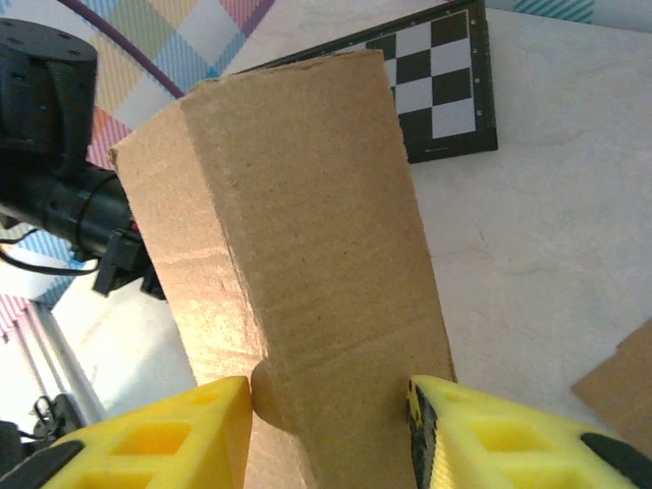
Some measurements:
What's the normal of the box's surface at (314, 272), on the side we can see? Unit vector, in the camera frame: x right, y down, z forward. (0.50, -0.01, -0.86)
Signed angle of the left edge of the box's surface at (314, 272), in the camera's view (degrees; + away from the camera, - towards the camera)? -29
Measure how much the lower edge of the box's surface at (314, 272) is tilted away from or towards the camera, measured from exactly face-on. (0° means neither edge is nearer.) 3° away
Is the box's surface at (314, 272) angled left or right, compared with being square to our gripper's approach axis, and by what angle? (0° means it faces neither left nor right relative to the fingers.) 33° right
